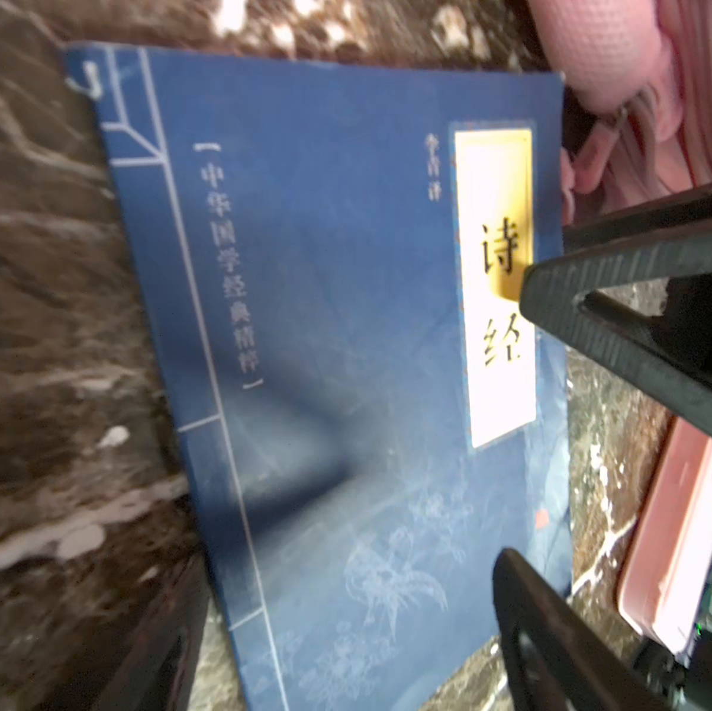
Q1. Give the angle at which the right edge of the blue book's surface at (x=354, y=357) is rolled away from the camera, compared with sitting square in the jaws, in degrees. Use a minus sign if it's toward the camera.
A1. 29

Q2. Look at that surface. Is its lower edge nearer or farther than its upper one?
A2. farther

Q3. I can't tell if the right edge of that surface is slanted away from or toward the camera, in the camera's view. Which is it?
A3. away

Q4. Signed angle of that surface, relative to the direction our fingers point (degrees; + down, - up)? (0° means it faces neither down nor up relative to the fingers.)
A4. -18

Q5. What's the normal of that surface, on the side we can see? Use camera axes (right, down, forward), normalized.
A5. (0.52, 0.16, -0.84)

